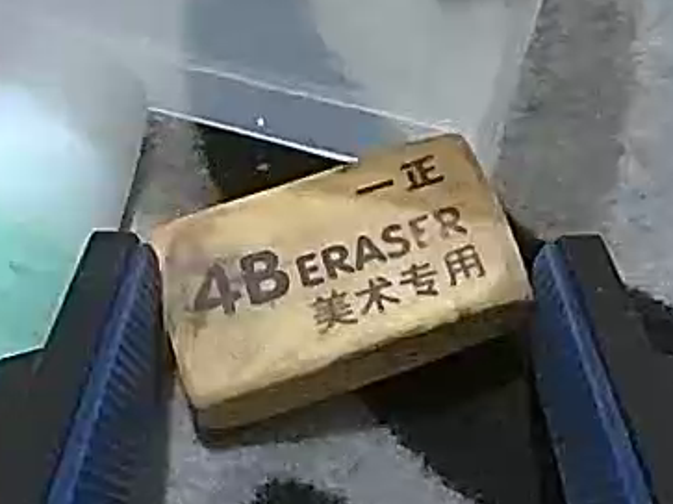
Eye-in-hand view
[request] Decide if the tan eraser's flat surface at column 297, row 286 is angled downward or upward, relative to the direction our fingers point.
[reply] Upward
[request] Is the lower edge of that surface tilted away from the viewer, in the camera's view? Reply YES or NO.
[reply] NO
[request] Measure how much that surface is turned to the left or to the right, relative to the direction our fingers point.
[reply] 11° to the left
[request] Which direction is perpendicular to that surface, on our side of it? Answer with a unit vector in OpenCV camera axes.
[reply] x=-0.14, y=-0.22, z=-0.97
